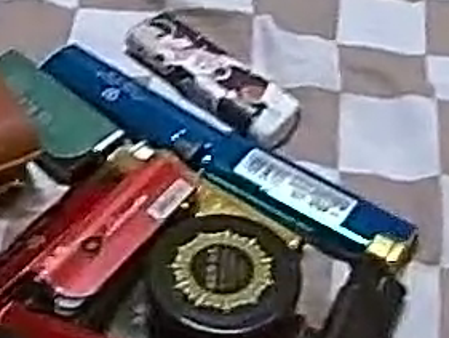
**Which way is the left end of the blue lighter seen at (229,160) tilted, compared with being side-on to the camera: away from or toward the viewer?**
Away from the viewer.

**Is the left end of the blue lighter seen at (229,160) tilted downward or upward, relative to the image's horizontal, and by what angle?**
30° upward.

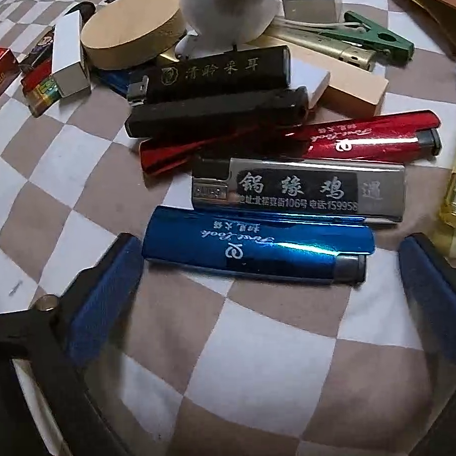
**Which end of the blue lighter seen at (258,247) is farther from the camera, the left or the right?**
The left end.

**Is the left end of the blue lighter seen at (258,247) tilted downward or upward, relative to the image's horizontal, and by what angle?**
4° upward.

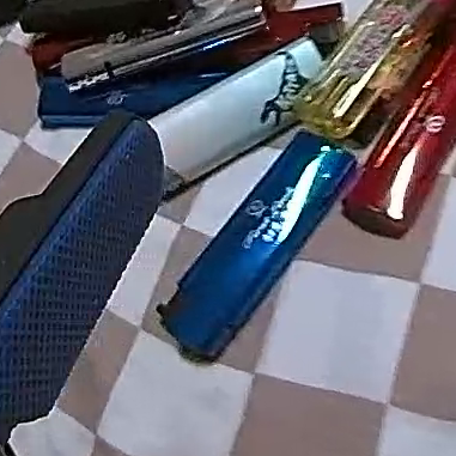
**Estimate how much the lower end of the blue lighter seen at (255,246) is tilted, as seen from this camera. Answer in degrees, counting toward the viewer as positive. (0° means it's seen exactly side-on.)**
13

